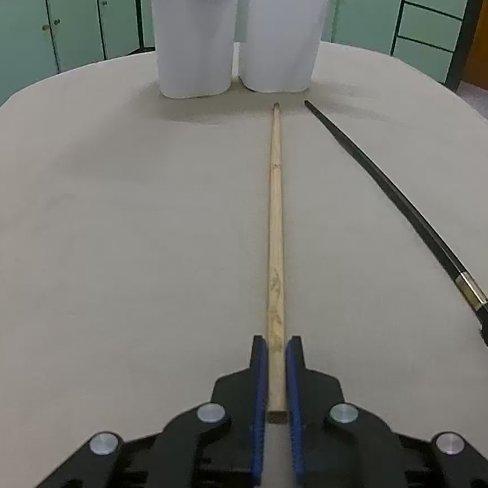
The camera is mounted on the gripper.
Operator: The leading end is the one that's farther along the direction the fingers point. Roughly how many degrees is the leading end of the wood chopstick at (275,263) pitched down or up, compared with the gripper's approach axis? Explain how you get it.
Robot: Ends: upper (275,103); lower (276,422)
Axis, lower to upper (right, down, forward): [0.06, -0.74, 0.68]
Fingers: [0.08, -0.21, 0.97]
Result: 35 deg up.
